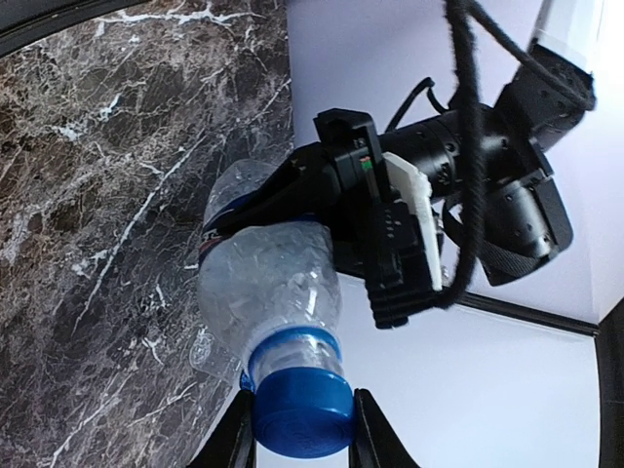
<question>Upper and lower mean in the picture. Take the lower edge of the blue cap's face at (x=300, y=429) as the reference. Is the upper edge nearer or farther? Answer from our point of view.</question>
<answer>nearer</answer>
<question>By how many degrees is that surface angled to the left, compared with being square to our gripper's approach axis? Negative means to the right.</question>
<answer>1</answer>
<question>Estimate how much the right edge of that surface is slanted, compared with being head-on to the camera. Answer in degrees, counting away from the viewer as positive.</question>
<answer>-3</answer>
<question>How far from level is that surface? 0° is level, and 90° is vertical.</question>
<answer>71 degrees</answer>
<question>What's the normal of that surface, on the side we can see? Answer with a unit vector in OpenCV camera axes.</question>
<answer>(0.00, 0.31, -0.95)</answer>
